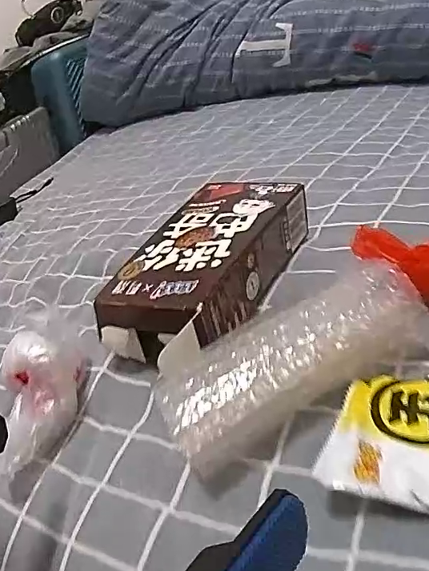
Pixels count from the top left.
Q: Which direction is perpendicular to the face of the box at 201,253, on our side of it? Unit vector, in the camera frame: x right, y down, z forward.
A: (-0.28, -0.80, -0.53)
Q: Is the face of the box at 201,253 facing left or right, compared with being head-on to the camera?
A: Left.
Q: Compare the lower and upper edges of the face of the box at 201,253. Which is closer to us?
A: Lower.
